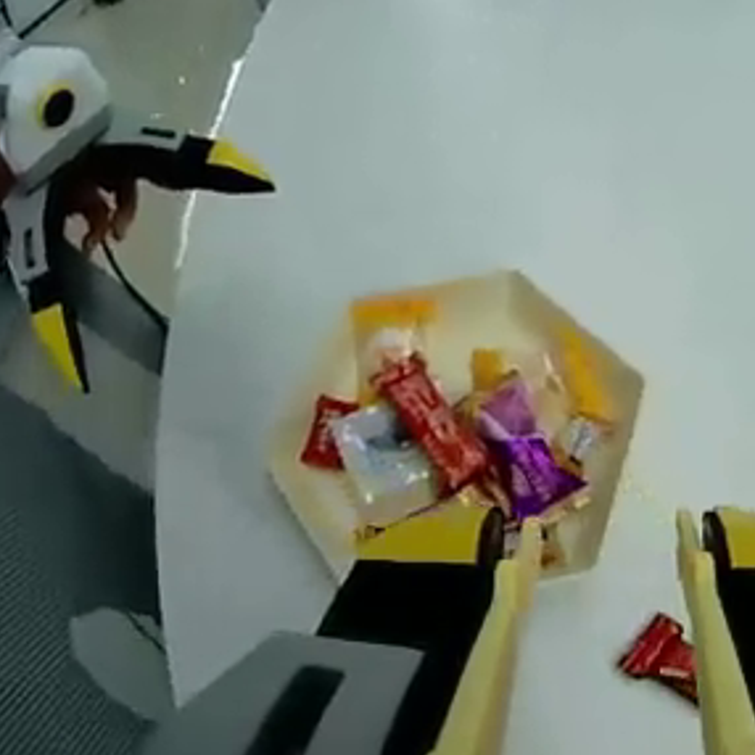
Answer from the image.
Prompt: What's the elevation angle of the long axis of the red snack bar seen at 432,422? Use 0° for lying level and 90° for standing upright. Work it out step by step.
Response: Ends: upper 390,365; lower 476,477
Axis, lower to upper (right, down, forward): (-0.48, -0.70, 0.53)
Up: (-0.26, -0.51, -0.82)
Result: 3 degrees

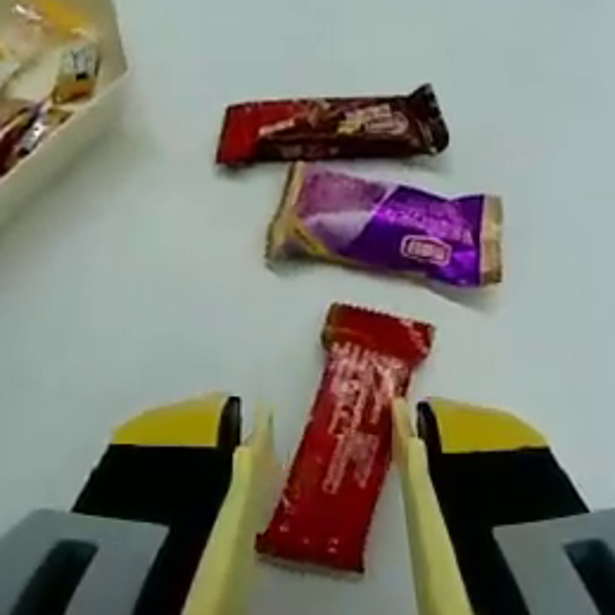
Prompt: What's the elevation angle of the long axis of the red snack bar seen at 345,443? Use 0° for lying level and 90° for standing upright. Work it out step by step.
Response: Ends: lower 309,569; upper 377,314
Axis, upper to lower (right, down, forward): (-0.27, 0.90, -0.35)
Up: (-0.04, -0.40, -0.91)
Result: 2 degrees

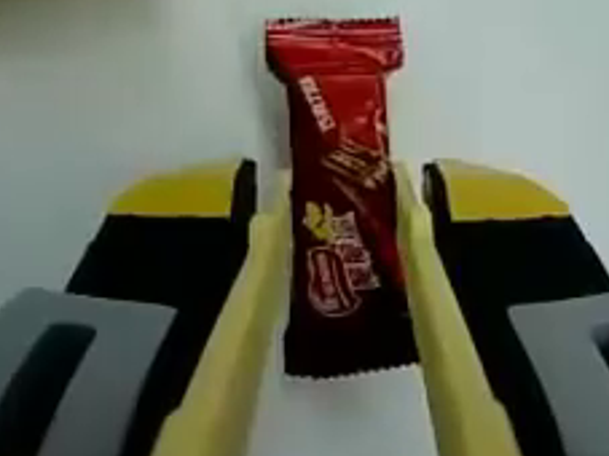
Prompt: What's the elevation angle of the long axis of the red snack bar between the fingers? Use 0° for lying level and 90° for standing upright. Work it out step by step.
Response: Ends: upper 330,17; lower 357,375
Axis, lower to upper (right, down, forward): (-0.03, -0.97, 0.24)
Up: (-0.06, 0.05, -1.00)
Result: 17 degrees

